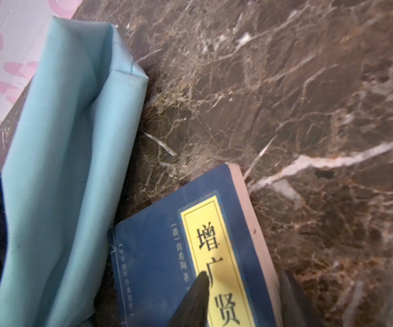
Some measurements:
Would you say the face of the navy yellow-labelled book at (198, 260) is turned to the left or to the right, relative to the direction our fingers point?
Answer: To the left.
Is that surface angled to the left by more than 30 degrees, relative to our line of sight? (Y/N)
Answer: Y
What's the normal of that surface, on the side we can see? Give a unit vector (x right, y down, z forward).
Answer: x=-0.64, y=-0.08, z=-0.76
